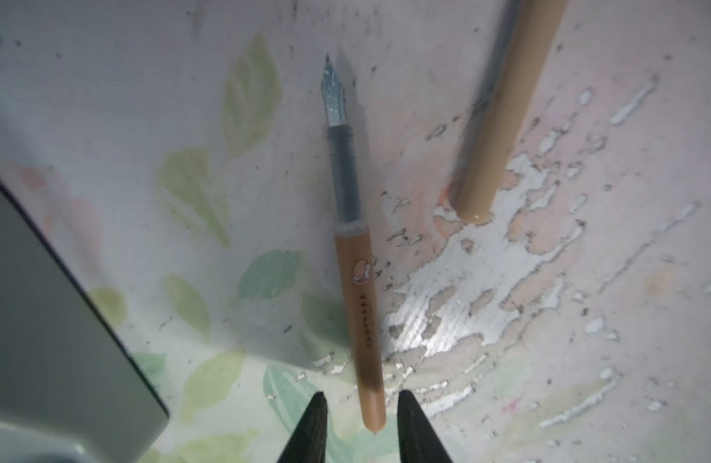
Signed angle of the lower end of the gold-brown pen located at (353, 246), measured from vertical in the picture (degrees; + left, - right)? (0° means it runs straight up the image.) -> -7
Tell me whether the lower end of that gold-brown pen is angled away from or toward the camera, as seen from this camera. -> away
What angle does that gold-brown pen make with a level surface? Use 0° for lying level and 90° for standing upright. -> 5 deg
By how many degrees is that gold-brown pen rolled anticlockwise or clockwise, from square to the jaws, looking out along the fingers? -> anticlockwise by 7 deg
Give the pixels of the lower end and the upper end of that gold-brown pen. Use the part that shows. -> (376, 432) and (329, 55)
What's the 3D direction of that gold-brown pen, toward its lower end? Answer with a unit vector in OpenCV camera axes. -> x=0.13, y=0.98, z=0.15
